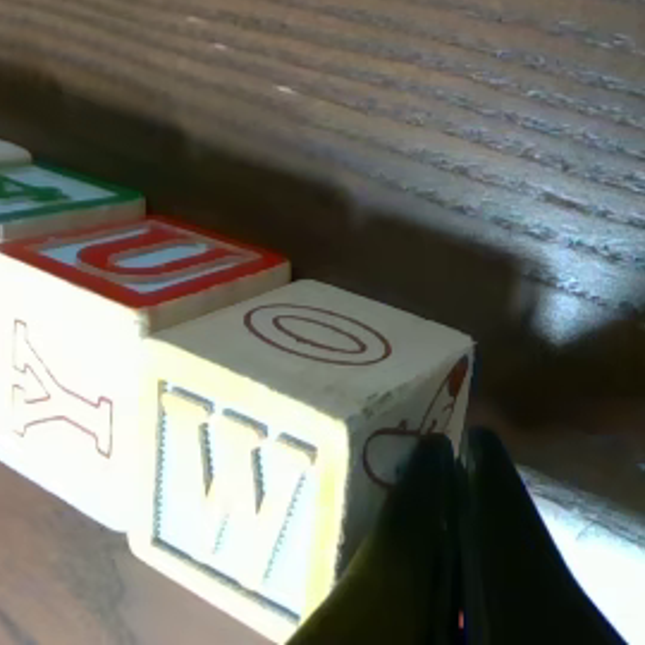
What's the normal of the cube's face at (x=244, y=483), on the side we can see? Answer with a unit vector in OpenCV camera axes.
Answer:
[-0.56, 0.23, -0.80]
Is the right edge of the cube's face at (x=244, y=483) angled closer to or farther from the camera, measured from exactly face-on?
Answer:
closer
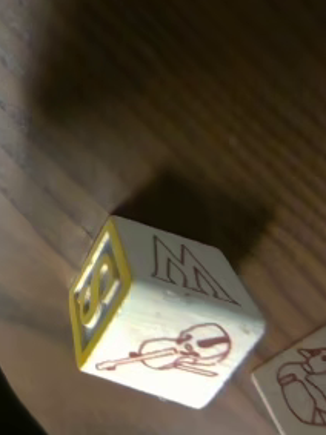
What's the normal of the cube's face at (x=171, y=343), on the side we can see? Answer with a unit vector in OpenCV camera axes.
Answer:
[0.26, 0.48, -0.84]
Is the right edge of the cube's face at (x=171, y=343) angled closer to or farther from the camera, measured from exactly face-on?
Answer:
farther
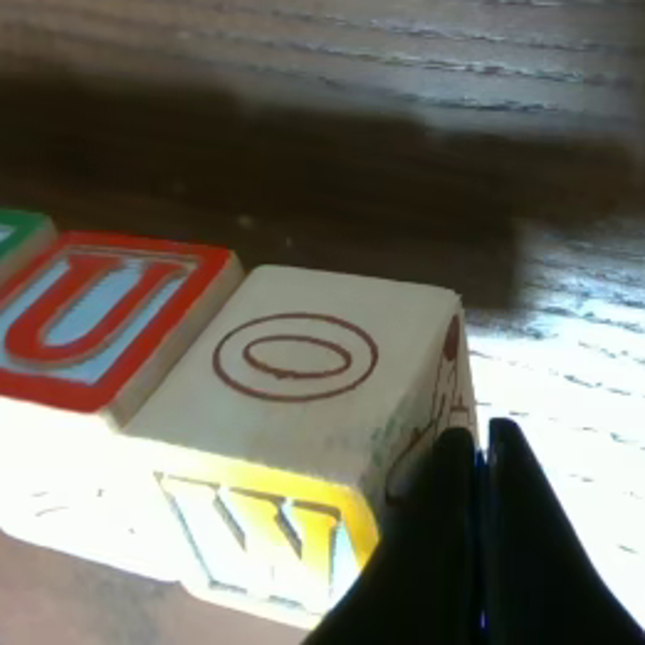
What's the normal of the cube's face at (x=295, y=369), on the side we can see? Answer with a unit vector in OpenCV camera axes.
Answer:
[-0.18, -0.73, -0.66]
